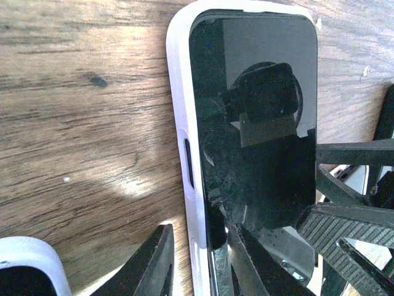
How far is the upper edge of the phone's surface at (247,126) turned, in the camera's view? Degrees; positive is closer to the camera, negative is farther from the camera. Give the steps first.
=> Normal (right, down, forward): [0.53, 0.20, -0.83]
Result: 10
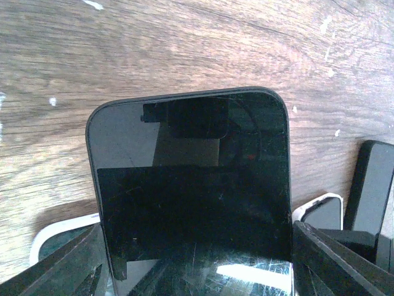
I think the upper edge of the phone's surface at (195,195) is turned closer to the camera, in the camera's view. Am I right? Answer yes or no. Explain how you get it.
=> Normal (right, down, forward): [0.04, 0.08, -1.00]
Result: yes
